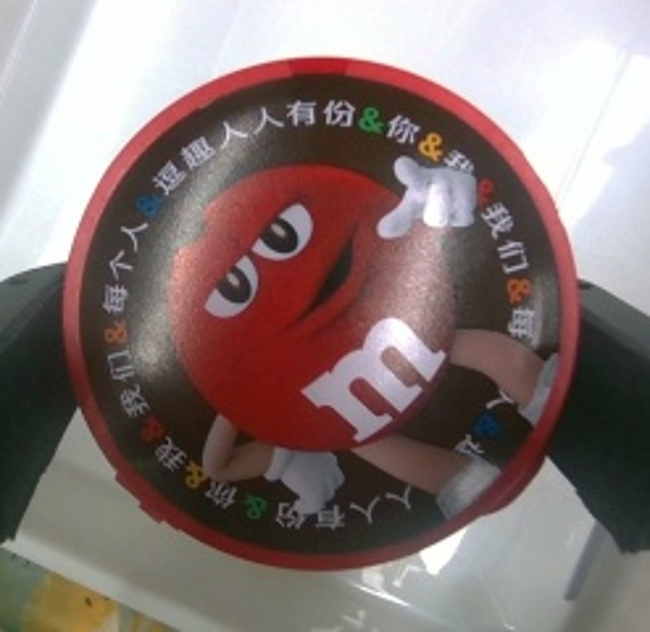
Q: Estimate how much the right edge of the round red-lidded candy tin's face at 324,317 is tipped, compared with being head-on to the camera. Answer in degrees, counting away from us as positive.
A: 3
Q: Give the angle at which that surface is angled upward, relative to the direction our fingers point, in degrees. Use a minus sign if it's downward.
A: 15
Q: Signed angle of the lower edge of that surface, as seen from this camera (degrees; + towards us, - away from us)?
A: -3
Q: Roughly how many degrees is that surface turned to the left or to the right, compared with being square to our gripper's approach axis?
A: 4° left.
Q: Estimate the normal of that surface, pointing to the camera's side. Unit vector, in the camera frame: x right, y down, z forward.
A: x=0.05, y=0.04, z=-1.00
